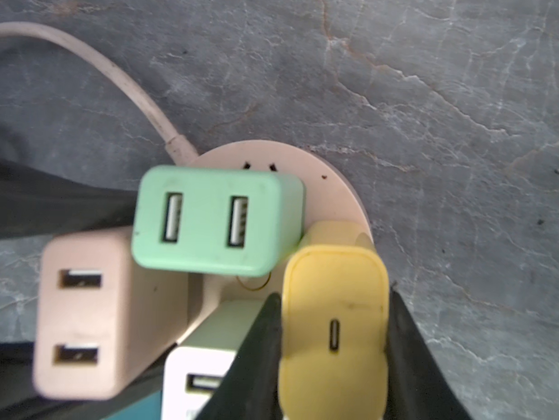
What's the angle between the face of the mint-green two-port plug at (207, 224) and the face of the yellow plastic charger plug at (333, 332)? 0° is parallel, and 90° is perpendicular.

2 deg

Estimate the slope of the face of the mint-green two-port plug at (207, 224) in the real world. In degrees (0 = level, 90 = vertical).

5 deg

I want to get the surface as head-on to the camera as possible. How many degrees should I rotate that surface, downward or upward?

turn it 5 deg upward

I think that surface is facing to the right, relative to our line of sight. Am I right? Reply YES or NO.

NO

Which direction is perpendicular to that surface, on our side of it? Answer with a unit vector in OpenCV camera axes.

[-0.16, 0.05, -0.99]

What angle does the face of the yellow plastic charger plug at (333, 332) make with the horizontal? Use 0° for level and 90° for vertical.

3 deg

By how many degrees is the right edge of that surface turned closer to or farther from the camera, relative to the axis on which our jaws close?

2 deg closer to the camera

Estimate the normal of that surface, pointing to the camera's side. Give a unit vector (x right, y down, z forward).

[-0.20, 0.06, -0.98]

